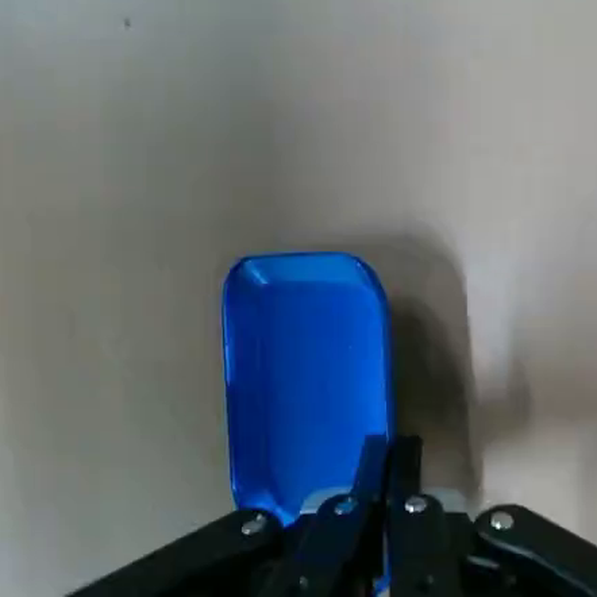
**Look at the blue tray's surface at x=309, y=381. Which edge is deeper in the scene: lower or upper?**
lower

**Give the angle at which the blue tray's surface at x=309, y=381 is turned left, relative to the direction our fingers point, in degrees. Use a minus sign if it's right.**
16

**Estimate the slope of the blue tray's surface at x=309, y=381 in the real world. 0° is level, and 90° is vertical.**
12 degrees

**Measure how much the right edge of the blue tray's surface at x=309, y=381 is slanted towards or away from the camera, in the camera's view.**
29 degrees towards

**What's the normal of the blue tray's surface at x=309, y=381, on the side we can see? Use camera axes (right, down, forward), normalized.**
x=-0.50, y=0.11, z=-0.86

